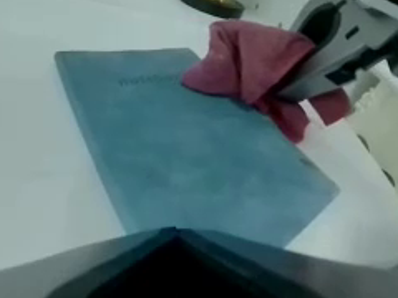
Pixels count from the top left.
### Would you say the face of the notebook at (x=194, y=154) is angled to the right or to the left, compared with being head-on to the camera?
Right

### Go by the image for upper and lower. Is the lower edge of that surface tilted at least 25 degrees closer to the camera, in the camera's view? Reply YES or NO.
YES

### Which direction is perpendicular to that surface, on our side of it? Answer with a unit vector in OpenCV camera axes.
x=0.32, y=-0.65, z=-0.69

